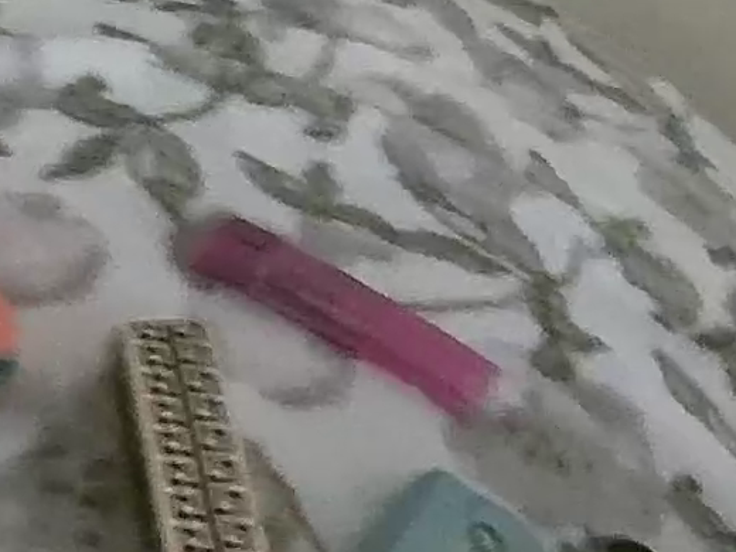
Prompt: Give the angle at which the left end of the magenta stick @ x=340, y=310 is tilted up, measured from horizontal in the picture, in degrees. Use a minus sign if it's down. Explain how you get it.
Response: Ends: left x=187, y=229; right x=487, y=401
Result: 30

